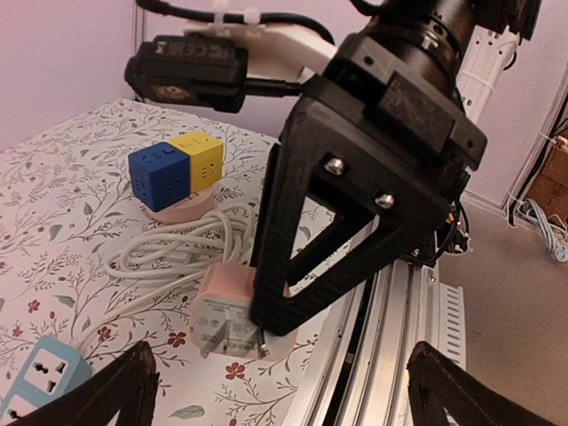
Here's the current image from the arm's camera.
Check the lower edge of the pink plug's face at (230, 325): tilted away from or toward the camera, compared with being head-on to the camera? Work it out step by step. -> Normal (right, down, forward): [0.09, 0.12, -0.99]
Result: Away.
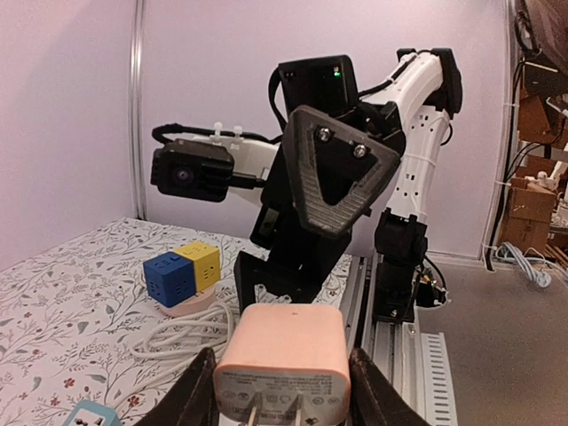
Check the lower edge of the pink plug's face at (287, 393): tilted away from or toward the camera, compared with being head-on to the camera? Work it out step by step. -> Normal (right, down, forward): [-0.08, 0.07, -0.99]
Result: Away.
